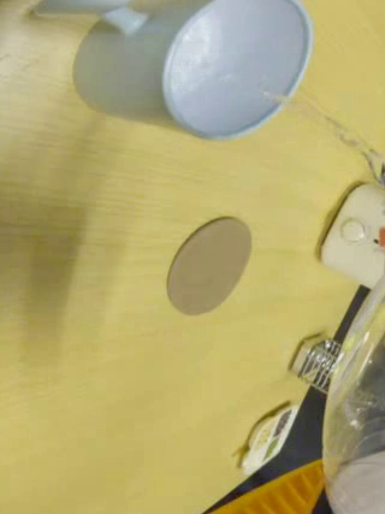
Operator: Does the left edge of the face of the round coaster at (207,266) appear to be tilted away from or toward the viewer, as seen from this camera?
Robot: Toward.
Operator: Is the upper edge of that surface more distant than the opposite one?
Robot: Nope.
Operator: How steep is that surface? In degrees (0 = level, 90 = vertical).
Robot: 0 deg.
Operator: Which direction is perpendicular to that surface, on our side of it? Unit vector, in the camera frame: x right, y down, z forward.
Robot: (0.59, 0.46, -0.66)
